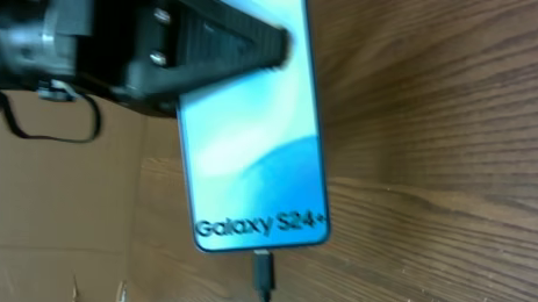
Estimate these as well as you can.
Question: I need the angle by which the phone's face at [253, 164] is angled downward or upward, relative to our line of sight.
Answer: 4° up

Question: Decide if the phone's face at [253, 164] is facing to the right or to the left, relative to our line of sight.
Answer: left

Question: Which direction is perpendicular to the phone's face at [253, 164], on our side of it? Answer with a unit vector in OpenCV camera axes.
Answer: x=-0.23, y=-0.11, z=-0.97

